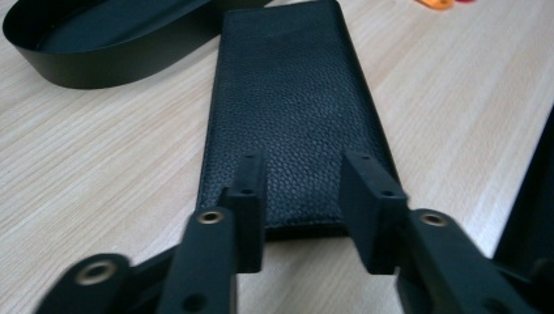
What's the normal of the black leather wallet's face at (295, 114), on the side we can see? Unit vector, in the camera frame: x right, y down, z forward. x=-0.07, y=-0.56, z=-0.82
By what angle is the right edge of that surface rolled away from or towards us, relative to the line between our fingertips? Towards us by 4°
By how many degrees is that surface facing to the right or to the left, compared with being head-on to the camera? To the left by 1°
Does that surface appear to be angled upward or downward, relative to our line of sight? Upward
